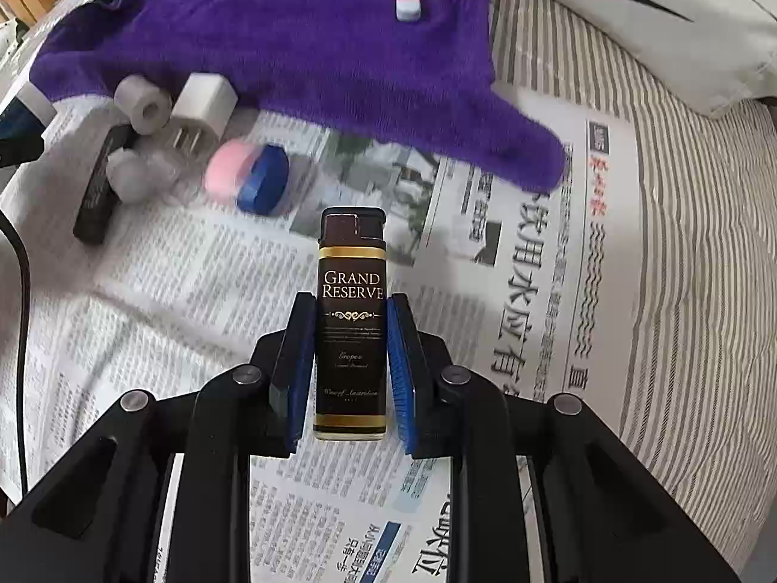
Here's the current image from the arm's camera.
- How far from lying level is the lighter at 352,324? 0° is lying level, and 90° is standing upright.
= 0 degrees
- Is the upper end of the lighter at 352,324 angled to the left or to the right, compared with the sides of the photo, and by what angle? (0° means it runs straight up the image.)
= 0 degrees
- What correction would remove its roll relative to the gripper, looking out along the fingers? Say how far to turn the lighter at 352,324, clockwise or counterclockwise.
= 0 degrees
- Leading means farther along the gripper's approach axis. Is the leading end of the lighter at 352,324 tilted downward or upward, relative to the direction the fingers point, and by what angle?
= 51 degrees upward
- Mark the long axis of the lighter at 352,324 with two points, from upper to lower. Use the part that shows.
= 352,207 and 353,440
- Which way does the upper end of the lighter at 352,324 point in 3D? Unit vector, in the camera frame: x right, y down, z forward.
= x=-0.03, y=-0.98, z=0.20
